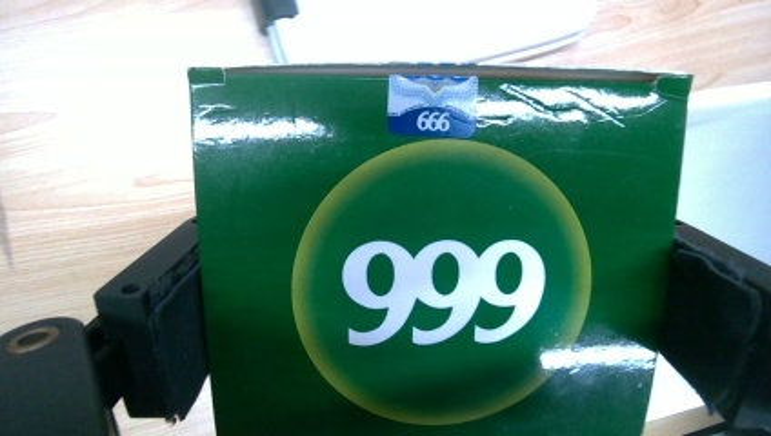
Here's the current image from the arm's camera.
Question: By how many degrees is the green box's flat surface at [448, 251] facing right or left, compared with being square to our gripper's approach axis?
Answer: 3° right.

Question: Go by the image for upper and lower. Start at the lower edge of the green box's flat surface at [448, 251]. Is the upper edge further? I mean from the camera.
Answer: No.

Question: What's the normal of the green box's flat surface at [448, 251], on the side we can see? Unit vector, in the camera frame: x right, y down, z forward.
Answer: x=0.06, y=0.15, z=-0.99

